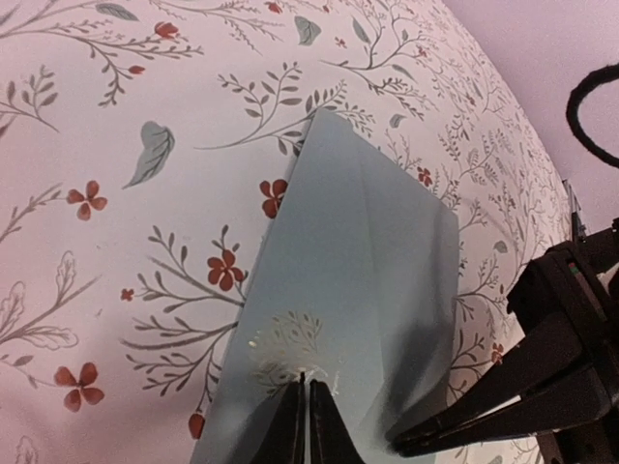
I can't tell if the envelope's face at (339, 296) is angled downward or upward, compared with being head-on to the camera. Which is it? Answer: Up.
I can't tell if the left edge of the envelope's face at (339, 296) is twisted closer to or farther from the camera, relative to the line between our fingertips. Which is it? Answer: Closer.
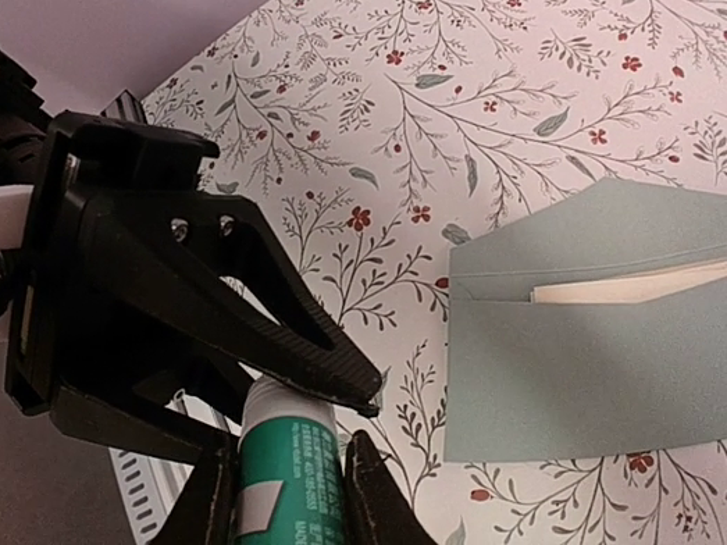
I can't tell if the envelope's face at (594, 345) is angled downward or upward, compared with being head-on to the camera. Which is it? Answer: Up.
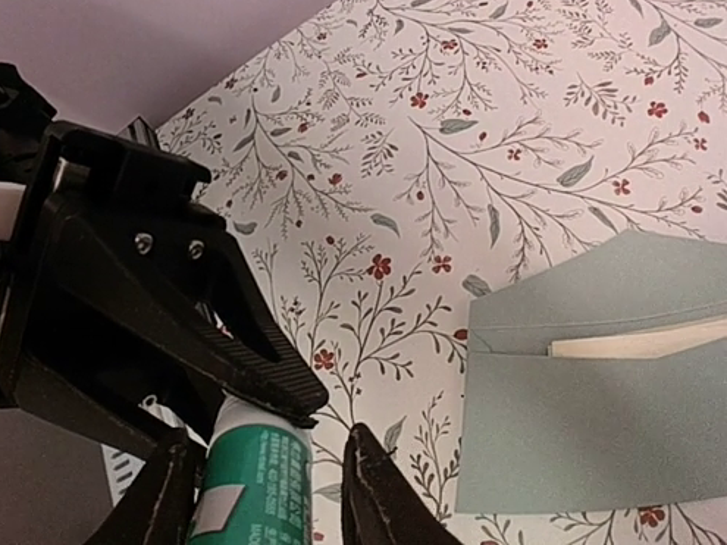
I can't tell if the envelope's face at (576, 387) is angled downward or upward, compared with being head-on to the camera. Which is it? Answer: Up.
